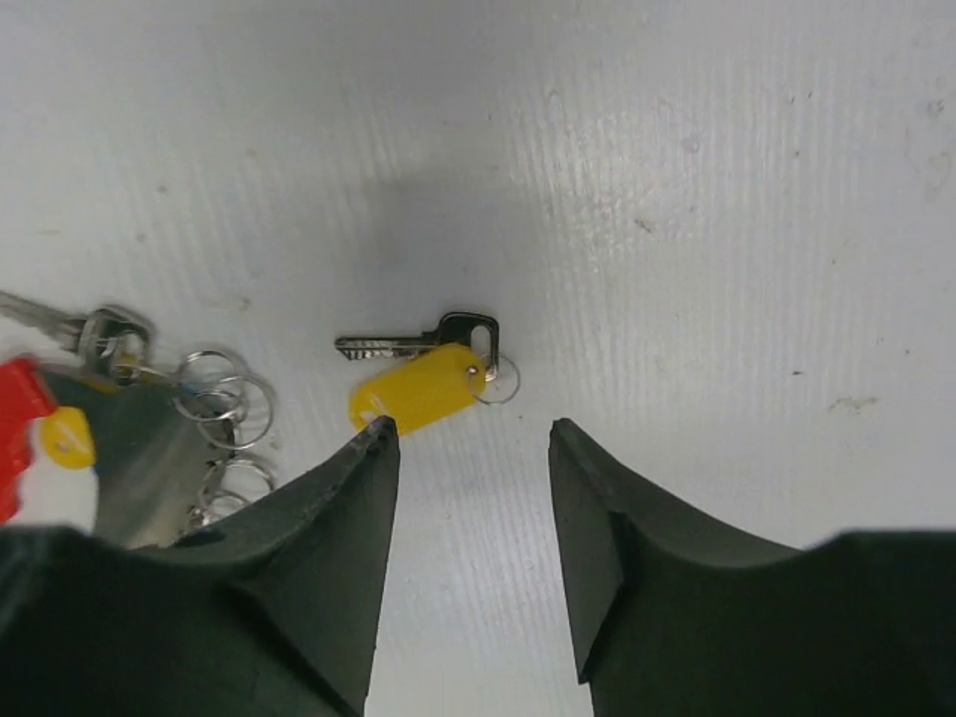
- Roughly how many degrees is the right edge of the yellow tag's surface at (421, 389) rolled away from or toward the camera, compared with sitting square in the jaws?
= 0 degrees.
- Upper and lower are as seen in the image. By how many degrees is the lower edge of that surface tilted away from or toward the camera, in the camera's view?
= Away from the camera by 23 degrees.
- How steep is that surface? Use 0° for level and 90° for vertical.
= 2 degrees.
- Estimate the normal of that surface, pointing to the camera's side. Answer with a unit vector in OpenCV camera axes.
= (-0.01, 0.35, -0.94)
